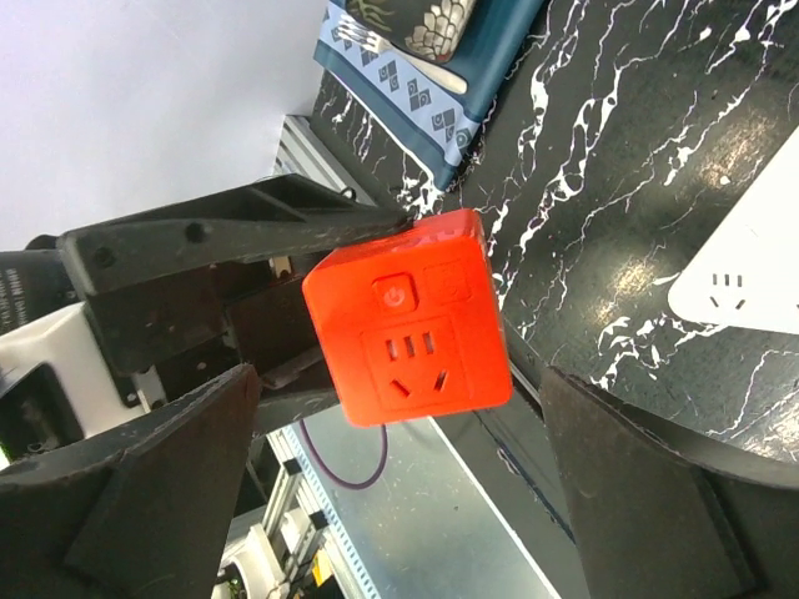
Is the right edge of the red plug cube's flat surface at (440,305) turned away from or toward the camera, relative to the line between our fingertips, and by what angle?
8 deg toward the camera
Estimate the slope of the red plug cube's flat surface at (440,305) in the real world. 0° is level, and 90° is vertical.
42 deg
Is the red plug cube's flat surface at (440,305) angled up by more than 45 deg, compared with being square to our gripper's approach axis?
no
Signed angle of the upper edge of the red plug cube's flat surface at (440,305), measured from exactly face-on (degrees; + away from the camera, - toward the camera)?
-19
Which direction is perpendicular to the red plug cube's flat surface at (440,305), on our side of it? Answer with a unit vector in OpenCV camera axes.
[-0.15, 0.32, -0.94]
